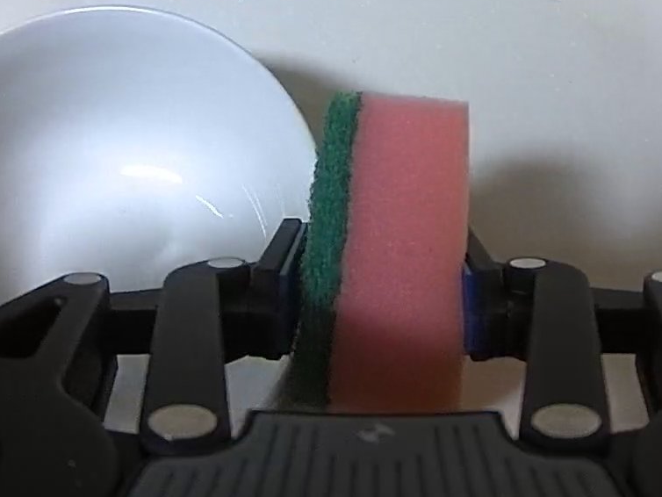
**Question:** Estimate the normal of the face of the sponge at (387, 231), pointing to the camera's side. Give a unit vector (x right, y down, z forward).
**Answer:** x=-0.06, y=-0.18, z=-0.98

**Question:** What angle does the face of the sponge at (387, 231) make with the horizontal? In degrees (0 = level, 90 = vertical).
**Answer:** 9°.

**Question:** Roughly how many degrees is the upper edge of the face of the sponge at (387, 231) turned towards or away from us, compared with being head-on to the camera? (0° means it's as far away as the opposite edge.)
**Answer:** Away by 12°.

